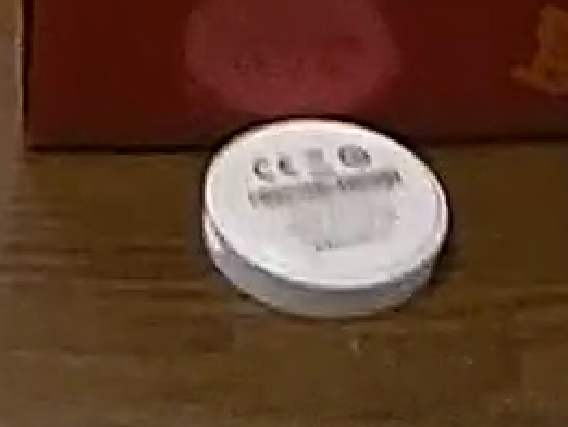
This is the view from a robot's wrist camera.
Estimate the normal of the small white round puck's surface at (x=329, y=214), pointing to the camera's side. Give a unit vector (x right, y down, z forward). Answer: x=0.16, y=-0.67, z=-0.72
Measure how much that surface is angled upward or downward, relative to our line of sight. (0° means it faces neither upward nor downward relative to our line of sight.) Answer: upward by 43°
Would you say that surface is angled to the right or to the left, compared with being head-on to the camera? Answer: to the right
